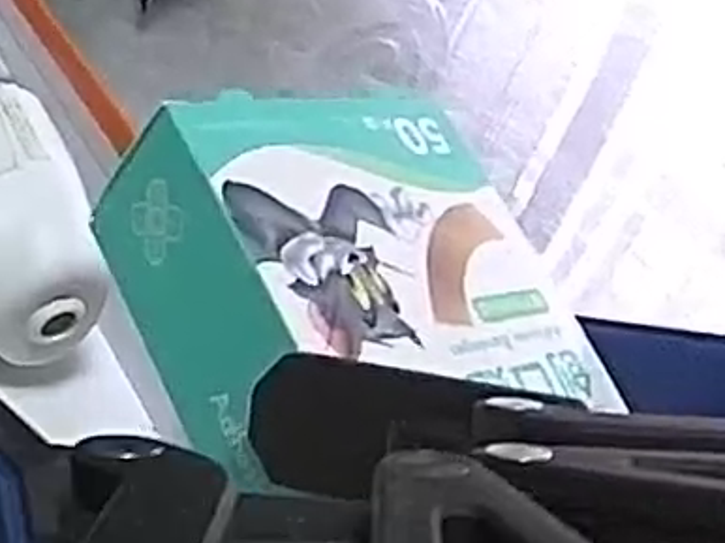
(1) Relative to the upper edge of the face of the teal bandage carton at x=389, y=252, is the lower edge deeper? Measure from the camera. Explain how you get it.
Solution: Normal (right, down, forward): [0.54, -0.61, -0.58]
Result: Nope
